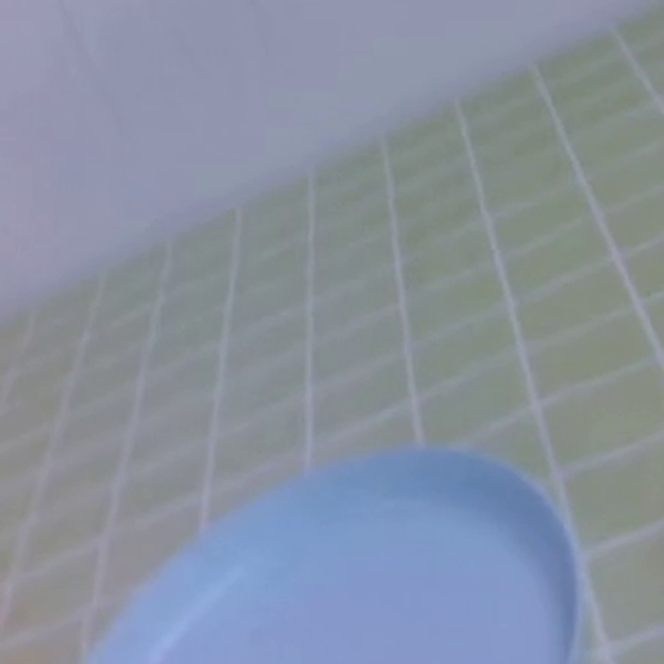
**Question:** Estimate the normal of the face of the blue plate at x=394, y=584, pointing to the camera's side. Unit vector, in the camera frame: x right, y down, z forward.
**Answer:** (-0.47, -0.72, -0.51)

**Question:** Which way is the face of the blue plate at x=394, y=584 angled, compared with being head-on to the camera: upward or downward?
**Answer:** Upward

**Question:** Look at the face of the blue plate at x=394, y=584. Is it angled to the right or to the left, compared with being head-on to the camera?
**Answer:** To the left

